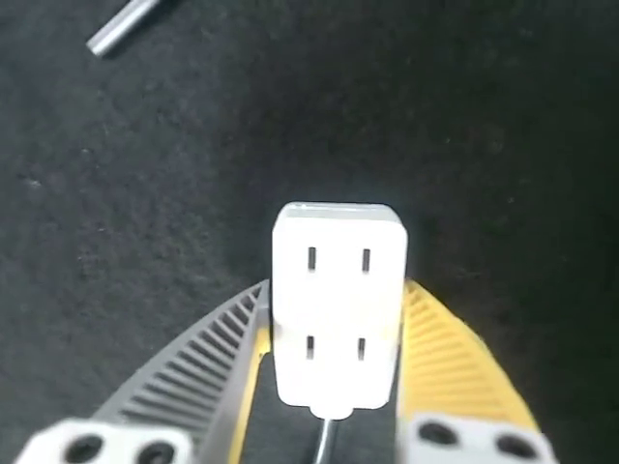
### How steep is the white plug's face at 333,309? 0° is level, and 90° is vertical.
1°

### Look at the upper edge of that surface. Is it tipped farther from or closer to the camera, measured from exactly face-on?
closer

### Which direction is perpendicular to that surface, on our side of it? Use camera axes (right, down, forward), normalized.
(-0.02, 0.32, -0.95)

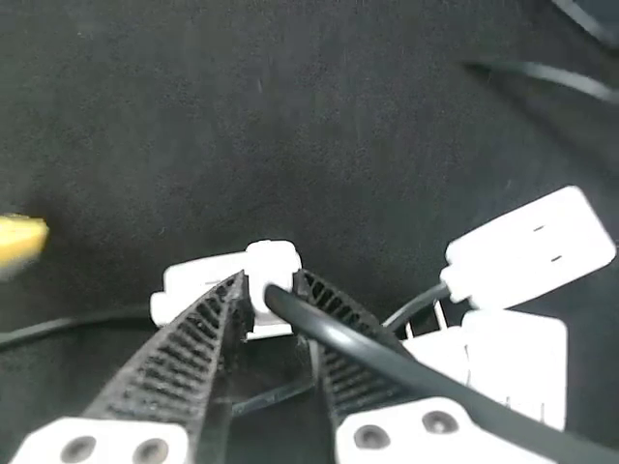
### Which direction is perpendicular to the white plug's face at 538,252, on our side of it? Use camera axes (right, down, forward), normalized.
(-0.09, -0.18, -0.98)

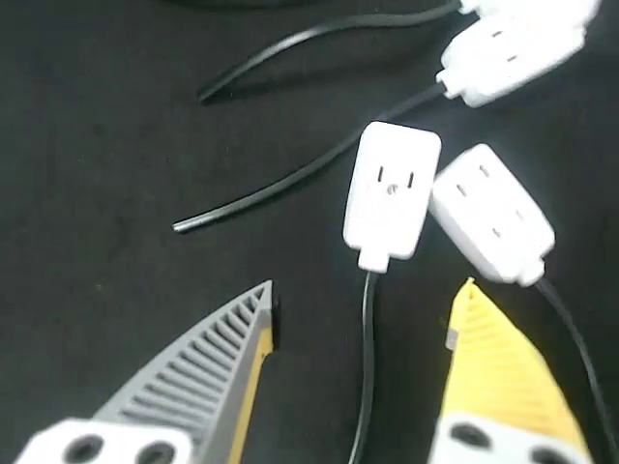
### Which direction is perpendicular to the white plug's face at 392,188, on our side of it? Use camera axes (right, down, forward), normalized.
(-0.01, 0.01, -1.00)

